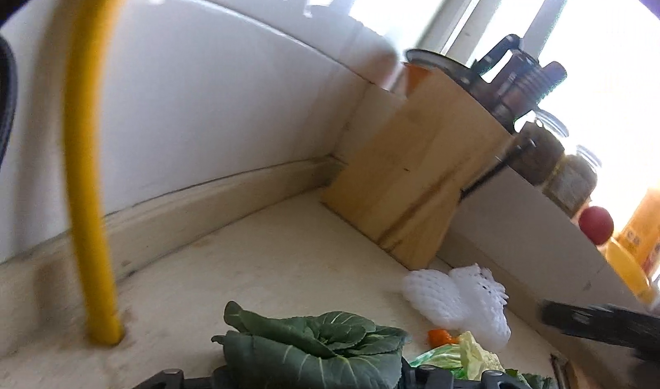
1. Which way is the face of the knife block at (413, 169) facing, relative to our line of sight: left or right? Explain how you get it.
Normal (right, down, forward): [-0.50, 0.09, -0.86]
Result: Left
